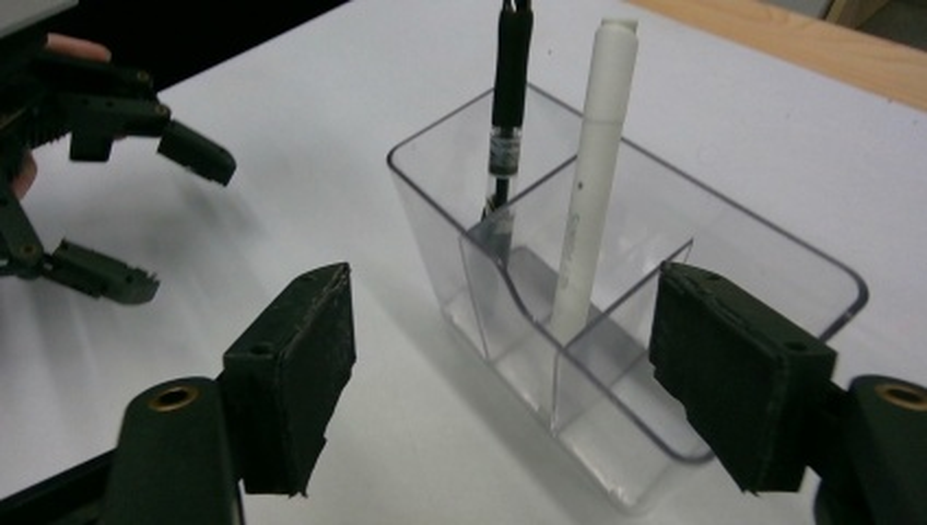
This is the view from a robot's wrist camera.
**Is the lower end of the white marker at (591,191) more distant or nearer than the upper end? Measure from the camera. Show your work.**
Ends: lower (566,344); upper (617,20)
Axis, upper to lower (right, down, forward): x=-0.03, y=0.89, z=0.46
Result: More distant.

